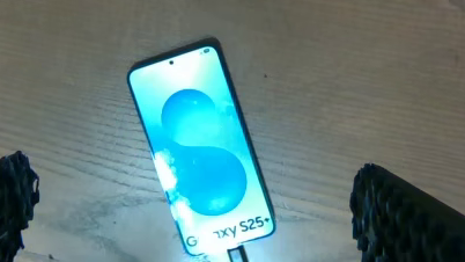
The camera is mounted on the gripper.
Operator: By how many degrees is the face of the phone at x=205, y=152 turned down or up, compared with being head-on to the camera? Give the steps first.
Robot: Normal (right, down, forward): (0.04, 0.25, -0.97)
Result: 18 degrees down.
